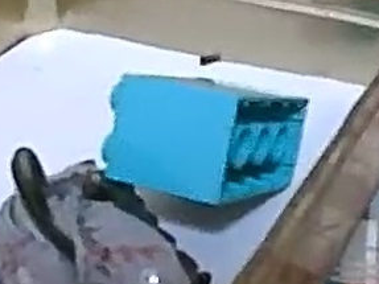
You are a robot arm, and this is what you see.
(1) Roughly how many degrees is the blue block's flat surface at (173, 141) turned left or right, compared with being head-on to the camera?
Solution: left by 27°
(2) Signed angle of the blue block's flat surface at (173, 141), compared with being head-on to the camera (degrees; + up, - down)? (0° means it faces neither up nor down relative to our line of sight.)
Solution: -2
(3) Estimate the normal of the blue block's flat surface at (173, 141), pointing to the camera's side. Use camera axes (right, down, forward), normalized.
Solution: (-0.44, 0.04, -0.90)
